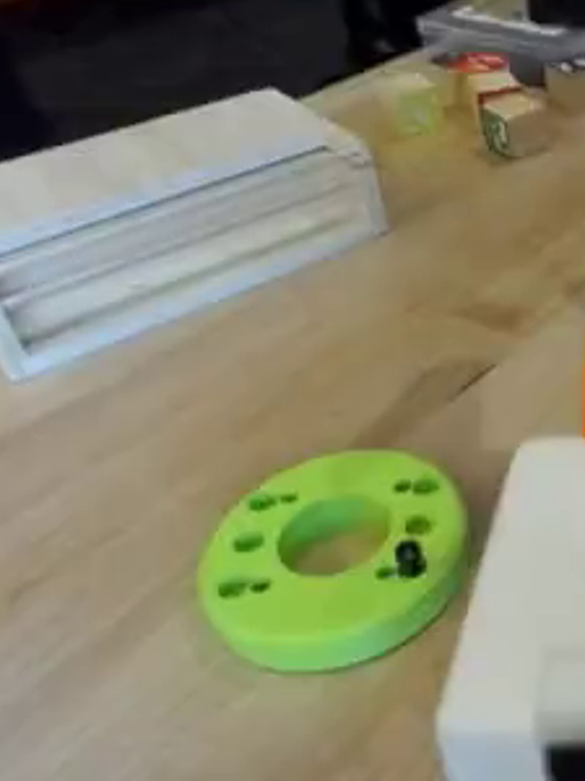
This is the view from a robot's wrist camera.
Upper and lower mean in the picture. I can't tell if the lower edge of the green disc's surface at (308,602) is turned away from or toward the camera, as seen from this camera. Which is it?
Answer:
toward
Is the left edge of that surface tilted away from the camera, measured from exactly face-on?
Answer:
yep
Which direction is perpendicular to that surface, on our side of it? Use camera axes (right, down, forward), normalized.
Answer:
x=-0.25, y=-0.76, z=-0.60
